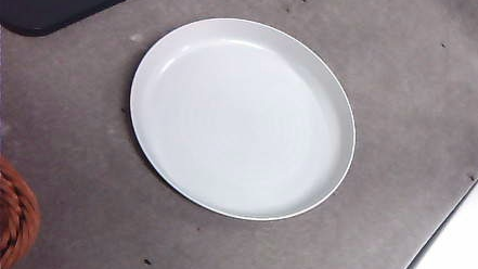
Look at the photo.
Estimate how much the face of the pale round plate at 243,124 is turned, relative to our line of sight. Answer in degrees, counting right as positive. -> 15
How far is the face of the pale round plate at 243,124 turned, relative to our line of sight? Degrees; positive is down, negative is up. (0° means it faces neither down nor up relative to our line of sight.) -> -28
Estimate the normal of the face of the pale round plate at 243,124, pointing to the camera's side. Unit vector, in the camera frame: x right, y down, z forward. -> x=0.22, y=-0.44, z=-0.87
